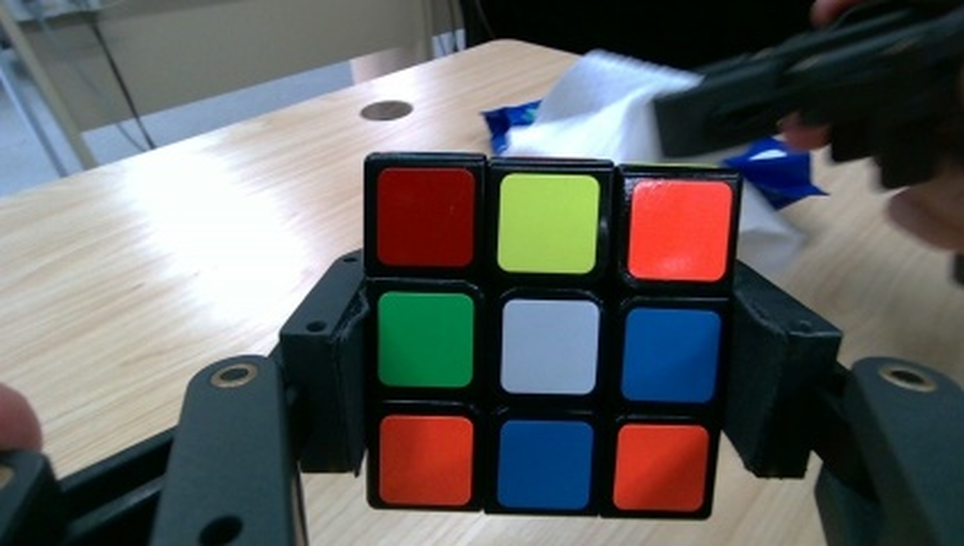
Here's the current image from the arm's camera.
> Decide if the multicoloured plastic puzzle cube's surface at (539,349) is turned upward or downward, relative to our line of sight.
down
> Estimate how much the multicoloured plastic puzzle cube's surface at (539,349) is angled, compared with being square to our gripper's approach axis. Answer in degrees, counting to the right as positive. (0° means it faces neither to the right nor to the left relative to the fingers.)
-2
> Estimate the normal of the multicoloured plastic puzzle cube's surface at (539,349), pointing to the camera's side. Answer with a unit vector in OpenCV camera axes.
[-0.04, 0.13, -0.99]
